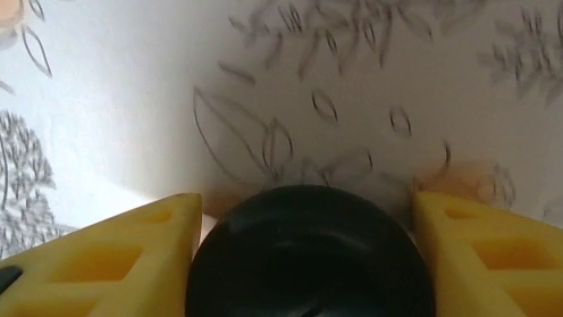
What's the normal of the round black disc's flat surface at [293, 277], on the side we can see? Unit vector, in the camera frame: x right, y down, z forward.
x=-0.17, y=0.25, z=-0.95
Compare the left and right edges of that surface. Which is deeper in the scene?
The left edge.
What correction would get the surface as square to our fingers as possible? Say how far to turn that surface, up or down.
Turn it down by 25 degrees.
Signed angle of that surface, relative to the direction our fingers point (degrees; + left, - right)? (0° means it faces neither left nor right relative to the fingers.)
8
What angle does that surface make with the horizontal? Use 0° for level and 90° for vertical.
16 degrees.
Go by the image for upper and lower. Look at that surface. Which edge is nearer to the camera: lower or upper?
The upper edge.
